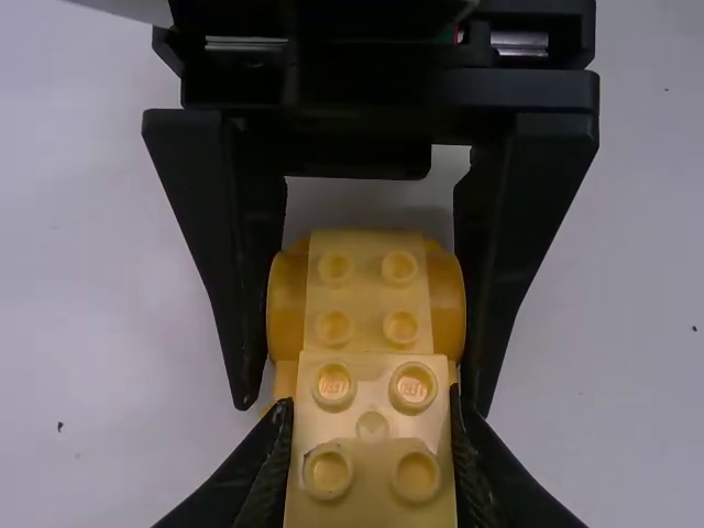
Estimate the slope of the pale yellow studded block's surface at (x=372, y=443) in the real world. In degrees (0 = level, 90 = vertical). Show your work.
Normal (right, down, forward): x=-0.04, y=-0.45, z=-0.89
Up: x=-0.03, y=-0.48, z=-0.88
Result: 2 deg
